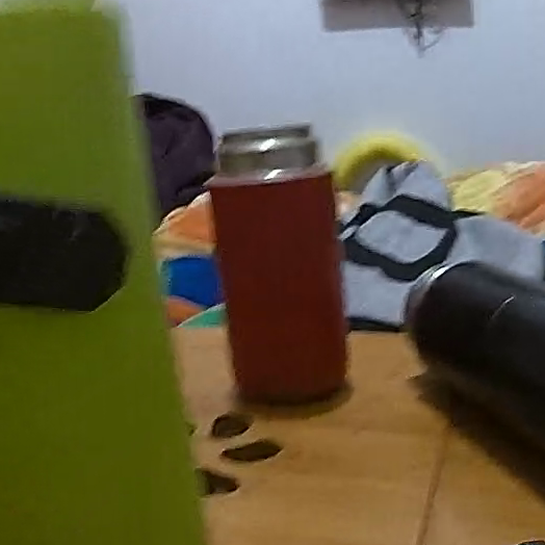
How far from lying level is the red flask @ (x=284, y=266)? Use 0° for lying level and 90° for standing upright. 87°
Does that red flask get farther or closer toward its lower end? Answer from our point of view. Farther
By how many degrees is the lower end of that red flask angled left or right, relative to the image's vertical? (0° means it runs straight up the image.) 7° right
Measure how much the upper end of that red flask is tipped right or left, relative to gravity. 3° left
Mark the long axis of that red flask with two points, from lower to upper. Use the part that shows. (x=301, y=406) and (x=265, y=126)
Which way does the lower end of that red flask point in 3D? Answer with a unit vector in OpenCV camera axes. [0.13, 0.96, 0.24]
